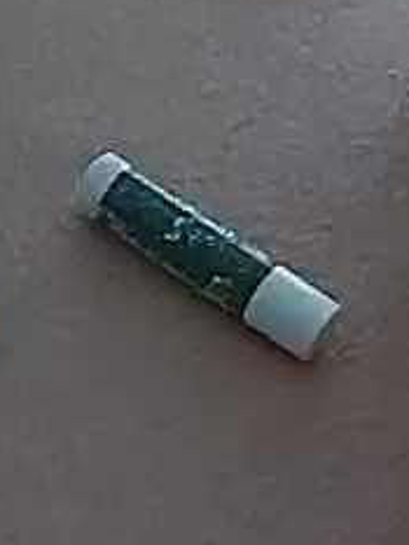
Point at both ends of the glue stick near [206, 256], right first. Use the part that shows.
[329, 340] and [82, 171]
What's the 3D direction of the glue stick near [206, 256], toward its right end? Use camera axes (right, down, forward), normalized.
[0.80, 0.55, -0.24]
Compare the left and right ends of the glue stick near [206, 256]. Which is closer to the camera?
right
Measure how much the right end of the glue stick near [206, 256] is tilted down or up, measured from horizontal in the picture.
34 degrees down
